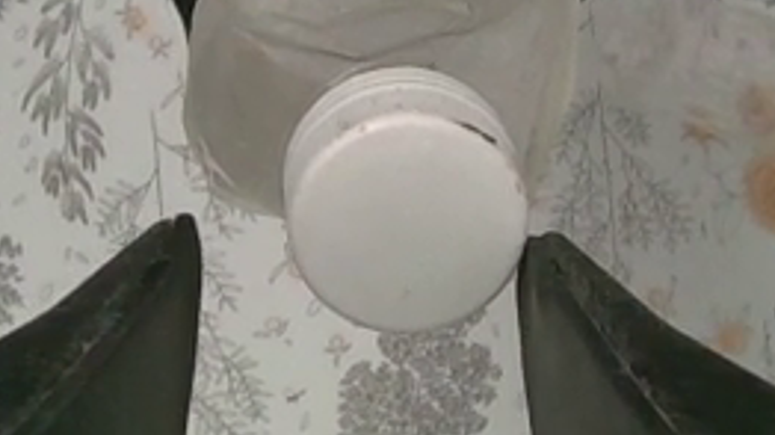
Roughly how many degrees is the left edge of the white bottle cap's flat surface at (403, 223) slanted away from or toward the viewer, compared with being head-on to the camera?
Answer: 5 degrees toward
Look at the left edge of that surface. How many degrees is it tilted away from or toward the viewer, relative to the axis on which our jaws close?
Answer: 3 degrees toward
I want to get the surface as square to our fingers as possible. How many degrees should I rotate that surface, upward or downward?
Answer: turn it 31 degrees down
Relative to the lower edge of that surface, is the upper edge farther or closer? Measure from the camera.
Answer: closer
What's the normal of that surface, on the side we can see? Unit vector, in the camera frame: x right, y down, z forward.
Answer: (0.07, 0.42, -0.91)
